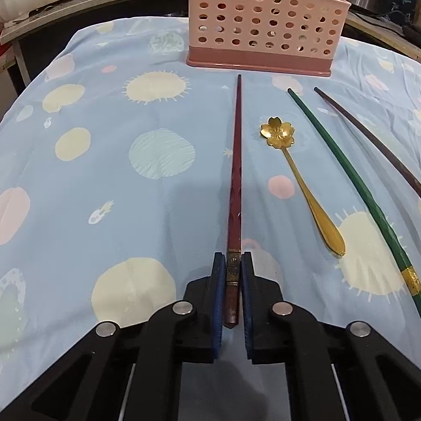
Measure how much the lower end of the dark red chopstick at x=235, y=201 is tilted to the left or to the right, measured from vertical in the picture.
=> To the left by 2°
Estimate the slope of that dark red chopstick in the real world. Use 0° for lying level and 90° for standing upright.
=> 2°
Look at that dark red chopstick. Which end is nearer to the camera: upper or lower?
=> The lower end
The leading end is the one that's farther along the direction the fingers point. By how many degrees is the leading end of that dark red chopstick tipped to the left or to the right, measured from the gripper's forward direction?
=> To the right by 3°
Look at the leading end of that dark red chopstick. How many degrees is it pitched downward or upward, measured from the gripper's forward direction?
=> Upward by 36°
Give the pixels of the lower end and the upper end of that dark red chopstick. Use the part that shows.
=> x=231, y=328 and x=239, y=74
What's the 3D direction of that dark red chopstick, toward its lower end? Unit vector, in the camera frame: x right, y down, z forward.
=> (-0.09, 0.82, -0.56)
